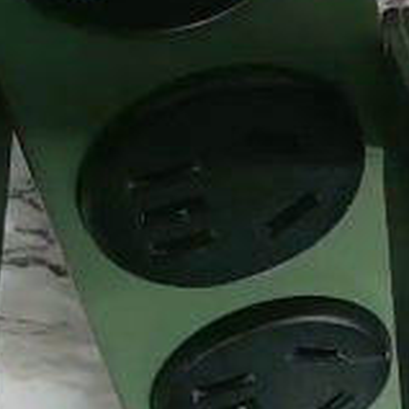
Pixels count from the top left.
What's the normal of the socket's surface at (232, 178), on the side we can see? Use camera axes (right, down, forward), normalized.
x=0.18, y=0.72, z=-0.67
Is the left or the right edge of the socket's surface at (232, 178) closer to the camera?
left
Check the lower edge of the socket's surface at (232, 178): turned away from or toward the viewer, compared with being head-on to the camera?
away
